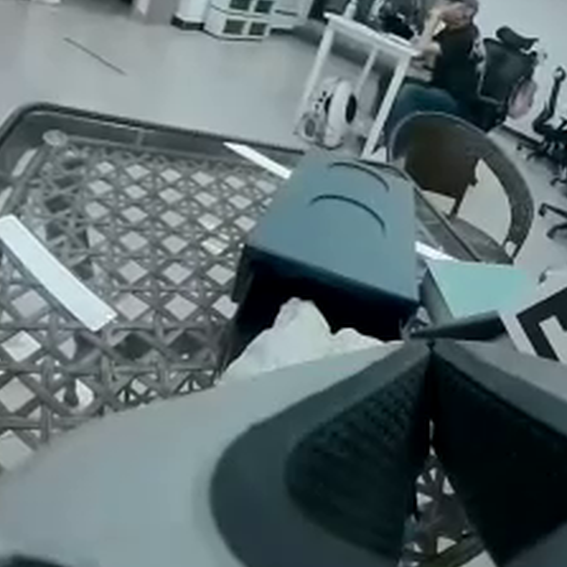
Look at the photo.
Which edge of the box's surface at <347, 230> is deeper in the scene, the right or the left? Right
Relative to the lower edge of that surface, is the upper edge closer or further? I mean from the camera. Further
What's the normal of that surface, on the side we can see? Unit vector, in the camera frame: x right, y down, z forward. [0.25, -0.69, -0.68]
